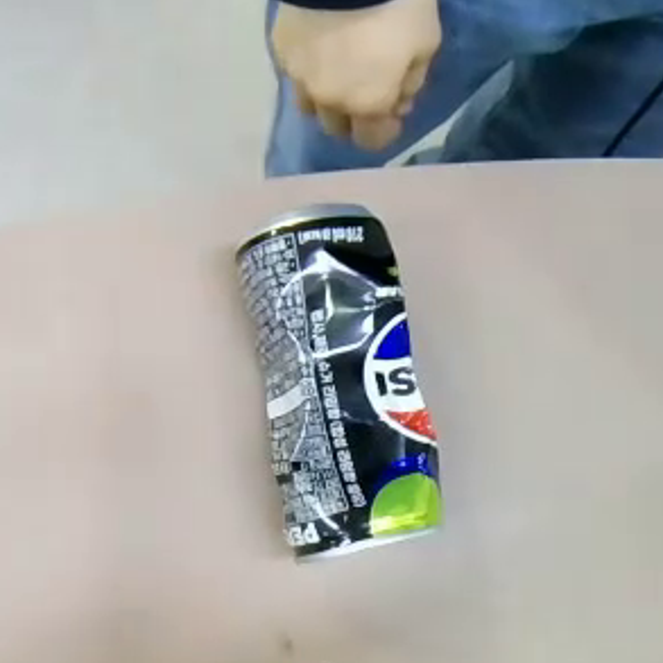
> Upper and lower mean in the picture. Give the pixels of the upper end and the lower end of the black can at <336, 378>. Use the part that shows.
<305, 208> and <372, 546>
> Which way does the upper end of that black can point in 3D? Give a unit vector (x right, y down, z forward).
x=-0.19, y=-0.95, z=0.26
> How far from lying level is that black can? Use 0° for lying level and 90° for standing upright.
2°.
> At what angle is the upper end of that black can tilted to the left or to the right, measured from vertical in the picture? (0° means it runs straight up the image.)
Left by 11°.
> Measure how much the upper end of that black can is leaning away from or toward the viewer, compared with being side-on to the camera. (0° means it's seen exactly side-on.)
Away by 12°.
